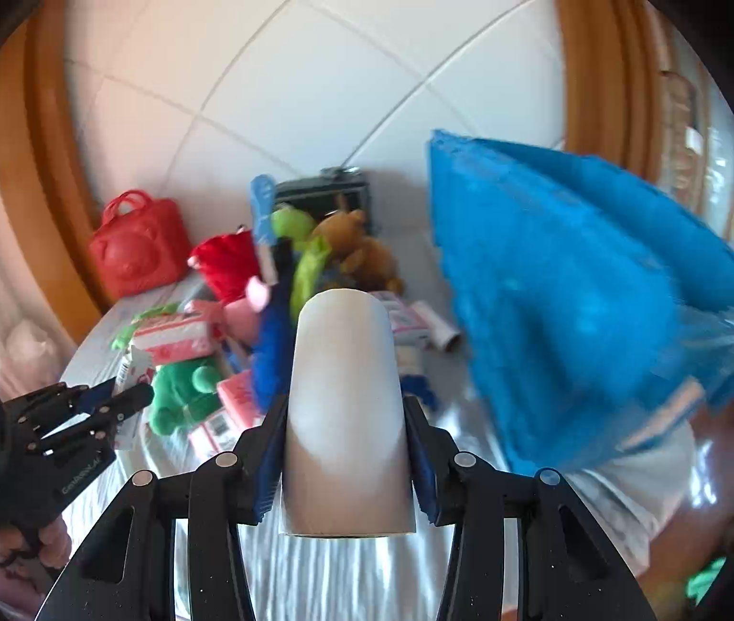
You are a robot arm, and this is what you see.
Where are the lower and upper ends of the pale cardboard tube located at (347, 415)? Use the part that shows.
(350, 538) and (343, 289)

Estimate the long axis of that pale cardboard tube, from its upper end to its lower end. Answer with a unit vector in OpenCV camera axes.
[0.07, 0.74, -0.67]

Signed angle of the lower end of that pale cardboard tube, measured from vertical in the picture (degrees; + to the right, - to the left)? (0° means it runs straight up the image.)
2

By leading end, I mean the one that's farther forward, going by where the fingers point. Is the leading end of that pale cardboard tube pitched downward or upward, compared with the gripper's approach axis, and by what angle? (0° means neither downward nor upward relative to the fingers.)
up by 36°

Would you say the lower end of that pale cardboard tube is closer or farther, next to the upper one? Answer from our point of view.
closer

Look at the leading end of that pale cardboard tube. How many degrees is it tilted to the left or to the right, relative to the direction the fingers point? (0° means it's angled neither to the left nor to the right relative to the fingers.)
left by 2°

